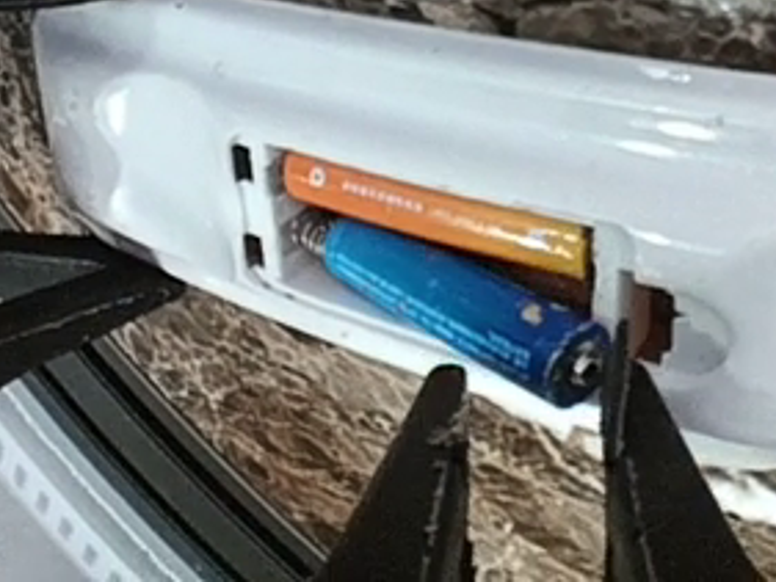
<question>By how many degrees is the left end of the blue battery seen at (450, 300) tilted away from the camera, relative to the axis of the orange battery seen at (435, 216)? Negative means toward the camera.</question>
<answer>6</answer>
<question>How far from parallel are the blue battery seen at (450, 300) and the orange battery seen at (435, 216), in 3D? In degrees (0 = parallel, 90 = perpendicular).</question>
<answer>11°</answer>
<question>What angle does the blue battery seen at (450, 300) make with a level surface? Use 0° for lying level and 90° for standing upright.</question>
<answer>10°</answer>
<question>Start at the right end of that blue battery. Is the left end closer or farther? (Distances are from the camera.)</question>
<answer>farther</answer>
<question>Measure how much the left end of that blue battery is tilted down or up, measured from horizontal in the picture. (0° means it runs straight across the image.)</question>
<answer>up by 27°</answer>
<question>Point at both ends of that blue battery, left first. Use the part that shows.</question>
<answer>(299, 220) and (604, 373)</answer>
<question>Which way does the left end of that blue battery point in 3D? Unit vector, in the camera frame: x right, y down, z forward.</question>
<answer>x=-0.71, y=-0.39, z=0.58</answer>
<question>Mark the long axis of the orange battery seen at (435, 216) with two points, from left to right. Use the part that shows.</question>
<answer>(280, 171) and (591, 256)</answer>
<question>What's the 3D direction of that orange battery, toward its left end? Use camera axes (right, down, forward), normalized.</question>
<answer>x=-0.82, y=-0.27, z=0.50</answer>
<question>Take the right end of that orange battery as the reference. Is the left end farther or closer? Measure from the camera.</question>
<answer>farther</answer>
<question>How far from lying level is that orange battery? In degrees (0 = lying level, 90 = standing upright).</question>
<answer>0°</answer>
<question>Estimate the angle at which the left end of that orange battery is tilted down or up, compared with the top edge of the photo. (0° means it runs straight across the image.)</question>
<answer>up by 15°</answer>
